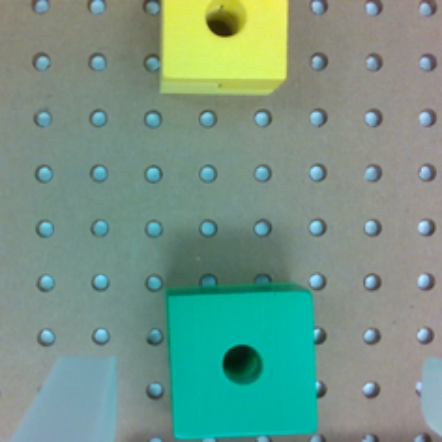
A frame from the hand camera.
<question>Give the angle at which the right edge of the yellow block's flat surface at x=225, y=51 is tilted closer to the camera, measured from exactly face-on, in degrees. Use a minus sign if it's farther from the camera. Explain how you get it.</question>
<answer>Normal (right, down, forward): (0.15, 0.02, -0.99)
Result: -9</answer>
